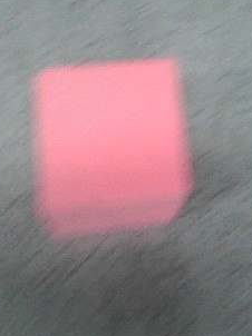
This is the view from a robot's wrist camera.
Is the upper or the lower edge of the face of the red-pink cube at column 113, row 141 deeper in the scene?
Upper.
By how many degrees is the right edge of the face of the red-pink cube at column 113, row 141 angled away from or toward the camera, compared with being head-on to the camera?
1 degree toward.
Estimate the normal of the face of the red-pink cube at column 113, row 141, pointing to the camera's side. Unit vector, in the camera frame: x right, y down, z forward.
(0.00, -0.26, -0.96)
